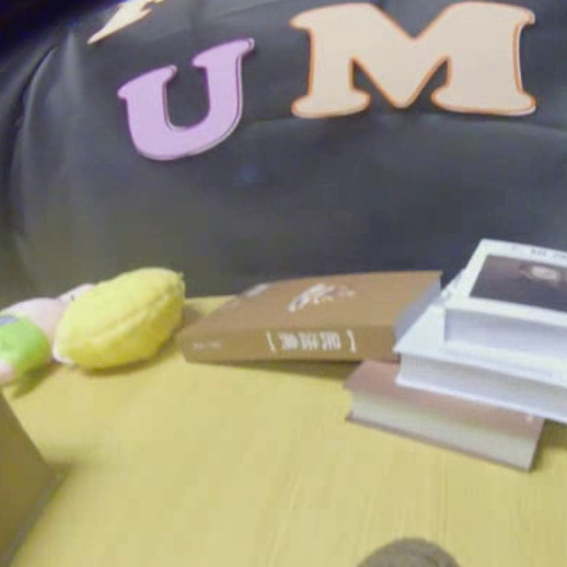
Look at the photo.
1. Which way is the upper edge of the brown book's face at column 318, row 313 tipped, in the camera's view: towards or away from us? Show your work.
Normal (right, down, forward): (-0.27, -0.93, -0.26)
Result: Away.
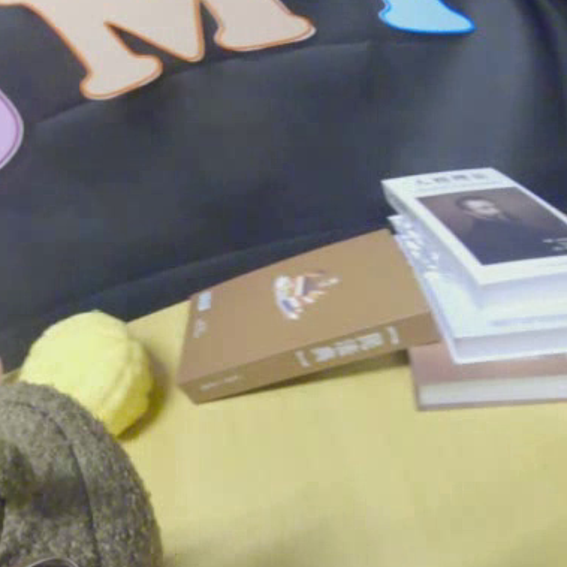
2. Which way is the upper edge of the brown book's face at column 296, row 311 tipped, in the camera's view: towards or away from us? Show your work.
Normal (right, down, forward): (-0.41, -0.74, -0.53)
Result: Away.
